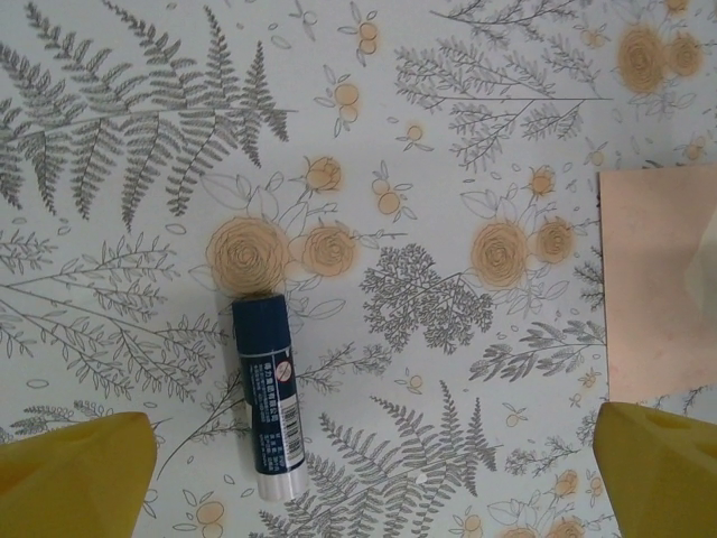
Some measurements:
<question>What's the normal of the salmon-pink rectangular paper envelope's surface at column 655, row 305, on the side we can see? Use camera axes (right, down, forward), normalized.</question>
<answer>[0.31, 0.06, -0.95]</answer>
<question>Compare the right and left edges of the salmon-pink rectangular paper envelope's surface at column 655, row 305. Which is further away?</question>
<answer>right</answer>
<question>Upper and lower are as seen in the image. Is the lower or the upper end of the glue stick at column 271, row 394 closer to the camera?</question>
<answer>upper</answer>
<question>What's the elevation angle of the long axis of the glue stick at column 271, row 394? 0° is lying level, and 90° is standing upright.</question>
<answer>0 deg</answer>
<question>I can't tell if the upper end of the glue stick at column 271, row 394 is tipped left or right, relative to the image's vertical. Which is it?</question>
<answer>left</answer>
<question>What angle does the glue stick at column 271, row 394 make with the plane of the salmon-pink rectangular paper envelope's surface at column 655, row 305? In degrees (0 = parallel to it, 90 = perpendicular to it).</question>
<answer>1 deg</answer>
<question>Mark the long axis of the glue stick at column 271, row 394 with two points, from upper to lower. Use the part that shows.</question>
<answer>column 257, row 297 and column 287, row 501</answer>
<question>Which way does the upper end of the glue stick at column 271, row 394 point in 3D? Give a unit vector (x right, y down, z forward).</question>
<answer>[-0.12, -0.99, -0.08]</answer>
